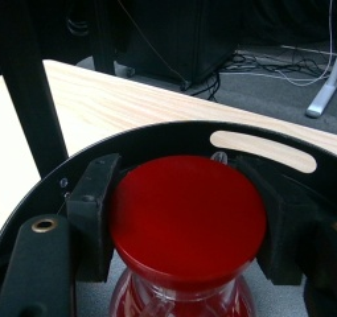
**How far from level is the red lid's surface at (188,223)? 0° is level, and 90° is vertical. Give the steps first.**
Normal (right, down, forward): x=0.04, y=-0.76, z=-0.65
Up: x=0.00, y=-0.77, z=-0.64
Result: 2°

